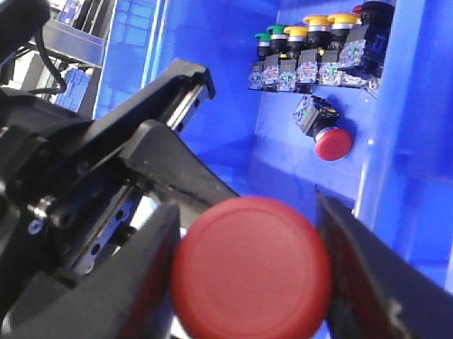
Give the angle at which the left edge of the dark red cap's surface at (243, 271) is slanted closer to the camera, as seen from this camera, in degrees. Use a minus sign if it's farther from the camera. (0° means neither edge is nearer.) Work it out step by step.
Normal (right, down, forward): (-0.05, -0.38, -0.93)
Result: -1
